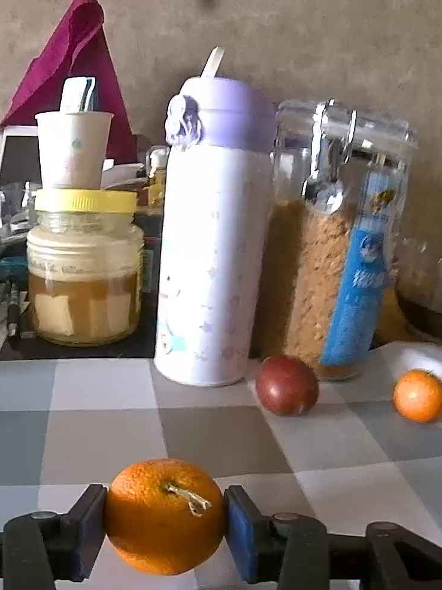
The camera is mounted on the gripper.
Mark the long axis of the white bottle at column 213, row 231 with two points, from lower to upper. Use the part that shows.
column 197, row 385 and column 226, row 78
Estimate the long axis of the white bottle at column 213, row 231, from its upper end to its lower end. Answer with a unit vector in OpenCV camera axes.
(-0.11, 0.95, 0.30)
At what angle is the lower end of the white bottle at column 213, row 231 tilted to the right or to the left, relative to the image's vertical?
Left by 5°
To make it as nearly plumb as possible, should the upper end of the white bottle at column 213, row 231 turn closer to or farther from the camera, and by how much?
Turn it closer to the camera by 2°
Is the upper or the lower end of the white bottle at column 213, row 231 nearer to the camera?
Upper
